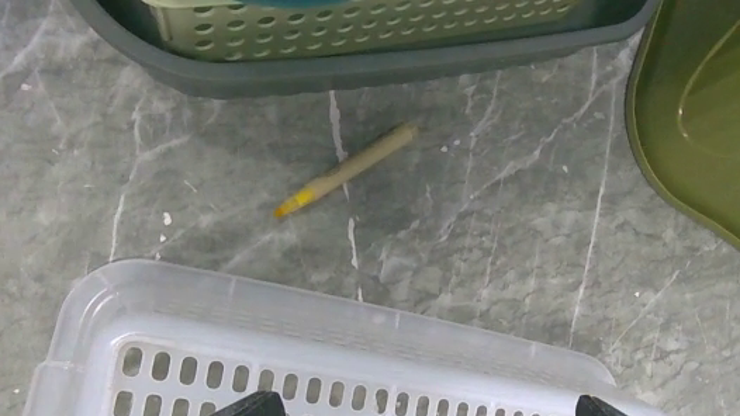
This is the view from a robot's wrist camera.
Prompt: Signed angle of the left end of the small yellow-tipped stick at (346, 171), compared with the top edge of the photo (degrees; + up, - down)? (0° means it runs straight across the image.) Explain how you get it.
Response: Ends: left (274, 215); right (417, 127)
Result: -32

